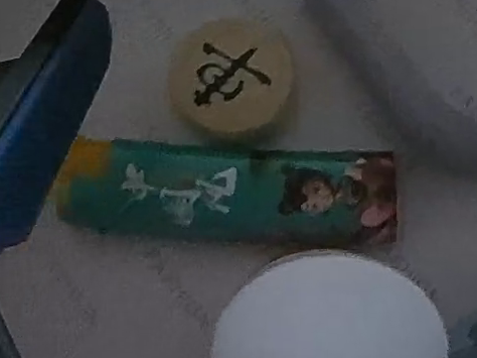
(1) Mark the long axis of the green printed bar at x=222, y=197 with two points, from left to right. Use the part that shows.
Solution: x=49, y=178 and x=398, y=197
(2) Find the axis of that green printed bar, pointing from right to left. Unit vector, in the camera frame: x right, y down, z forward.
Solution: x=-1.00, y=-0.03, z=0.09
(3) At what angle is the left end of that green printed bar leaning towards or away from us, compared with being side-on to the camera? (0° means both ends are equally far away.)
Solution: 7 degrees away
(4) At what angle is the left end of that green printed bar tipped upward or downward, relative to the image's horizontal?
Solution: 3 degrees up
